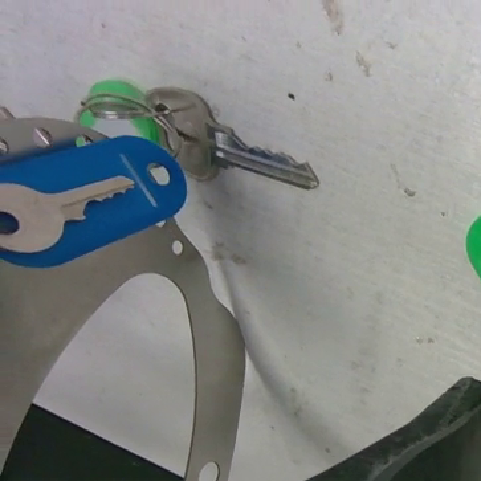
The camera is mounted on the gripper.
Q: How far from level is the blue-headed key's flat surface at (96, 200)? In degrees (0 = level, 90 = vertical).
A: 75°
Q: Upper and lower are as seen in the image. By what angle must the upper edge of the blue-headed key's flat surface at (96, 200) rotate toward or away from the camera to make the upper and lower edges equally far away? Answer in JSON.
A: {"turn": "toward", "degrees": 3}
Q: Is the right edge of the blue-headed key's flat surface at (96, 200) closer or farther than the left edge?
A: farther
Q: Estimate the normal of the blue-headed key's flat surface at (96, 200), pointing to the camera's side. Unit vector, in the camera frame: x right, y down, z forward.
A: [0.47, -0.01, -0.88]
